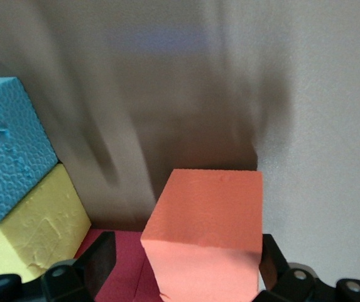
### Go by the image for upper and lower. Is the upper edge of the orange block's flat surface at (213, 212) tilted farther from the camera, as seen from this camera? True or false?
true

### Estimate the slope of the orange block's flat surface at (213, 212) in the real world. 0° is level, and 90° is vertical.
86°

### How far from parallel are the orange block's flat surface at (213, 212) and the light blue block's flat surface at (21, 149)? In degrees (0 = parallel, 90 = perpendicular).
88°

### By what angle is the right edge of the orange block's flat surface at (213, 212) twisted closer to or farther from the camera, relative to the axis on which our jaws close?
3° closer

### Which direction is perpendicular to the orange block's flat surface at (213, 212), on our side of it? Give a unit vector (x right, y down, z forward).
x=-0.13, y=-0.80, z=-0.58

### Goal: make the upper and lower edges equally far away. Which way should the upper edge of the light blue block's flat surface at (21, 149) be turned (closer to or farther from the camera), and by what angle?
turn it 4° closer to the camera

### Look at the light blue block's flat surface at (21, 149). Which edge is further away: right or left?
right

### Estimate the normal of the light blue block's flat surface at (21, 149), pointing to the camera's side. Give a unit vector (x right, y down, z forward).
x=0.98, y=-0.04, z=-0.21

